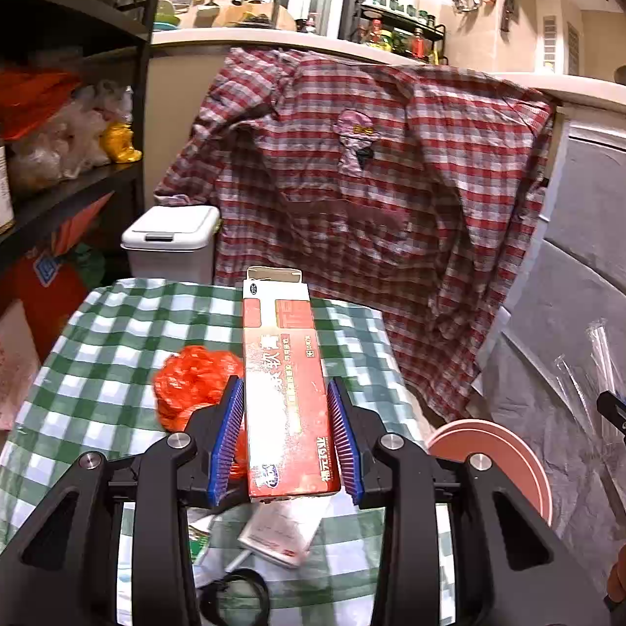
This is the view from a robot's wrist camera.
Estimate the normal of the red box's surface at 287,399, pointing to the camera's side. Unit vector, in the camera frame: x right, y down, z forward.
[0.18, -0.62, -0.76]
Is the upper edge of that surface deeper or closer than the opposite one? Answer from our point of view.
Deeper
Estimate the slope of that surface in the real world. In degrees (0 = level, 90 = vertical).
14°
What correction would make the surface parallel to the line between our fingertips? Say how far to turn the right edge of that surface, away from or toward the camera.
Turn it toward the camera by 6°
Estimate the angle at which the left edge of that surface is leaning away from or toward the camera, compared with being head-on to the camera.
Toward by 7°
